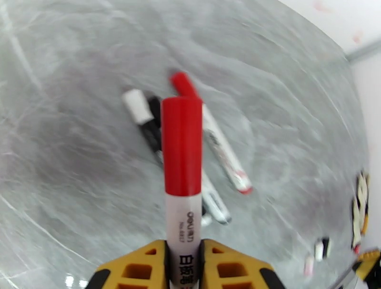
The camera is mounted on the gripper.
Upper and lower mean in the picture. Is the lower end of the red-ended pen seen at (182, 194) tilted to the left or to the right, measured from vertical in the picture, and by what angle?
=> 0°
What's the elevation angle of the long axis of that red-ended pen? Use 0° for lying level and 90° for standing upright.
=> 11°
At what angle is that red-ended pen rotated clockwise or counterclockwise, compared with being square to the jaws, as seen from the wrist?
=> 0°
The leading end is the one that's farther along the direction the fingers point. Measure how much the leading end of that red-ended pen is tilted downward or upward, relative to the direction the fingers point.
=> 67° upward
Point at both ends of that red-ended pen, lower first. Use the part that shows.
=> (182, 288) and (183, 96)
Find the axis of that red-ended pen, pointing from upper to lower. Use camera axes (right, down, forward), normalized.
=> (-0.01, 1.00, 0.05)
